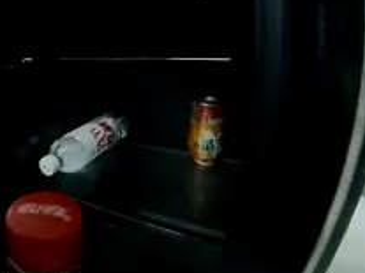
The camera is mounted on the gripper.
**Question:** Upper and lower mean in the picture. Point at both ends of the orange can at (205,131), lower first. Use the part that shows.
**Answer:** (202,166) and (207,95)

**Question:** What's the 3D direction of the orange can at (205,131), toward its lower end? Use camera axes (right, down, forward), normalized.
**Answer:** (-0.05, 0.94, 0.33)

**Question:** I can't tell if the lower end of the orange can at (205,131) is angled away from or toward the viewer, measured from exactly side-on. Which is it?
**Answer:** away

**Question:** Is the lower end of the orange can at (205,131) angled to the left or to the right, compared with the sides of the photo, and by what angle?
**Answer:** 4 deg left

